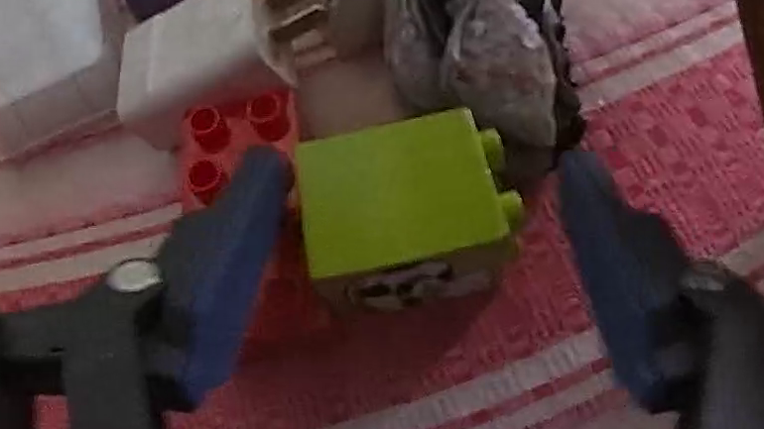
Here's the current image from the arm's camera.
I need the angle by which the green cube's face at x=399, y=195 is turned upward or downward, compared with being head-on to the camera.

25° upward.

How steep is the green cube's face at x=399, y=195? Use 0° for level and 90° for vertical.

2°.

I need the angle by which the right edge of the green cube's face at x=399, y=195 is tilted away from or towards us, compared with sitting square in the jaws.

5° towards us.

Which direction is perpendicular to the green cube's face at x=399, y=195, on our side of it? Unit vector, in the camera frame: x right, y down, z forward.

[-0.13, -0.40, -0.91]

